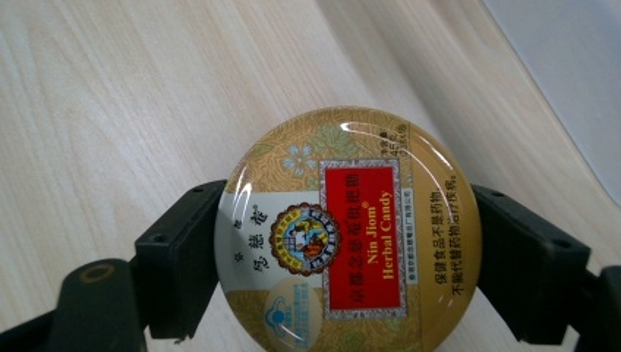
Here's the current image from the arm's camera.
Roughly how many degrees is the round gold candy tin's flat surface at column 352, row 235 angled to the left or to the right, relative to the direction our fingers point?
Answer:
1 deg right
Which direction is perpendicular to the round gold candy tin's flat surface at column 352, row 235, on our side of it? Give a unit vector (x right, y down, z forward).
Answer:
x=0.03, y=-0.11, z=-0.99
